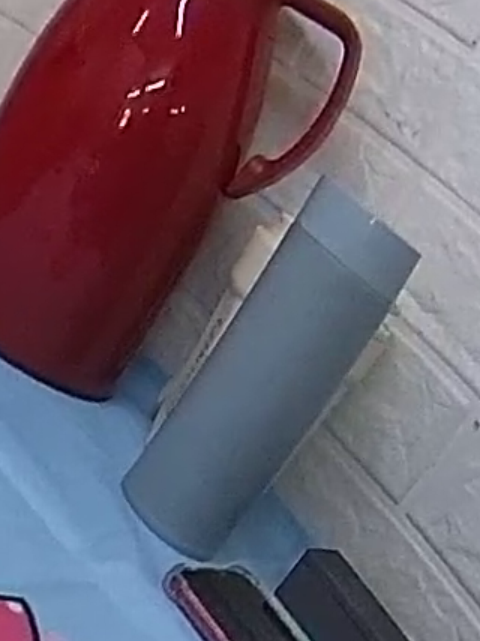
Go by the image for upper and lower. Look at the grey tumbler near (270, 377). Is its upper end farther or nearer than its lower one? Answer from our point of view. nearer
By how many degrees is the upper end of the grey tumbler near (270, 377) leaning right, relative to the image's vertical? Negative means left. 34
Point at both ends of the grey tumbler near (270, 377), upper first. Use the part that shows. (372, 213) and (156, 535)
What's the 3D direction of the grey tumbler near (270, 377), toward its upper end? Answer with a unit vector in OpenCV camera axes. [0.58, -0.80, -0.15]
